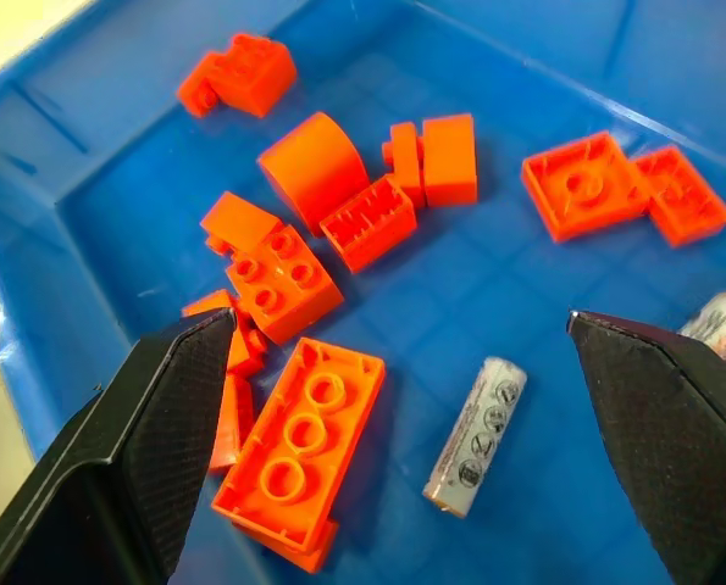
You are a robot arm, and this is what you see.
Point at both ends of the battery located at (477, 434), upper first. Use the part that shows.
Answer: (510, 362) and (443, 509)
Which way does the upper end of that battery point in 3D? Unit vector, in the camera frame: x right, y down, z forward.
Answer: [0.48, -0.80, 0.36]
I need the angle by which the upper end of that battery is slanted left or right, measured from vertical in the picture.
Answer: Right by 24°
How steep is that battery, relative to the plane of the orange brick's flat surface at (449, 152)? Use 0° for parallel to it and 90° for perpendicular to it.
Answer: 6°
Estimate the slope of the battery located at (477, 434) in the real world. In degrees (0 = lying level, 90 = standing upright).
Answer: 5°
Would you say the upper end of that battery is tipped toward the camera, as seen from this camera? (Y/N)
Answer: N
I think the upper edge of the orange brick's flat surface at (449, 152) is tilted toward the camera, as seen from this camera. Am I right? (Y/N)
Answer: N
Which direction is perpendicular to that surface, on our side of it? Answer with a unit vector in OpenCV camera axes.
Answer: [-0.14, -0.37, -0.92]
